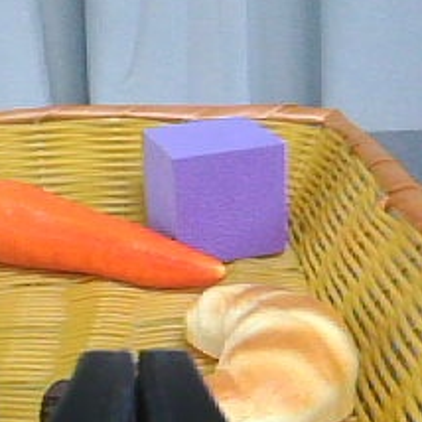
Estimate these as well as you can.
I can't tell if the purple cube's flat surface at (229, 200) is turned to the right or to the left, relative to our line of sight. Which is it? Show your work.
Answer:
Normal (right, down, forward): [0.32, 0.31, -0.89]
Result: to the right
